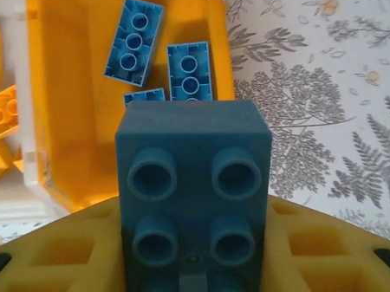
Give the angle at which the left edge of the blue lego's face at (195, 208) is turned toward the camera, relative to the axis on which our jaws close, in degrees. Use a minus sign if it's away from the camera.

-1

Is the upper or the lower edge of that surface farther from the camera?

lower

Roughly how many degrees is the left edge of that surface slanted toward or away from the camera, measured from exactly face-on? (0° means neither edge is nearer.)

1 degree toward

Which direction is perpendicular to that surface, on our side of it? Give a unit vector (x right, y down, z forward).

[0.02, 0.39, -0.92]

